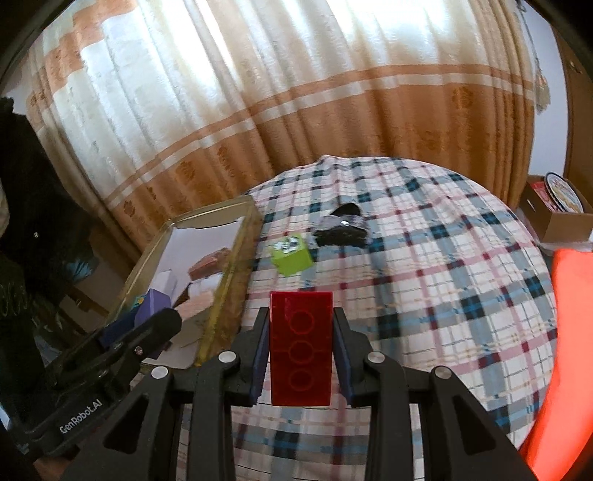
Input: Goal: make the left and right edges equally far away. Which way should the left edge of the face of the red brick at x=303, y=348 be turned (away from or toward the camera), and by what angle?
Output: 0 degrees
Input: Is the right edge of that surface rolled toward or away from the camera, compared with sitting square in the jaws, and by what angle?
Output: Toward the camera by 1 degree
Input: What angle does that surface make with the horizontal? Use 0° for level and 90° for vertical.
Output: 40 degrees
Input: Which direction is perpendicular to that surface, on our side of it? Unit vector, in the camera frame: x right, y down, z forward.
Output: (-0.03, -0.26, -0.96)
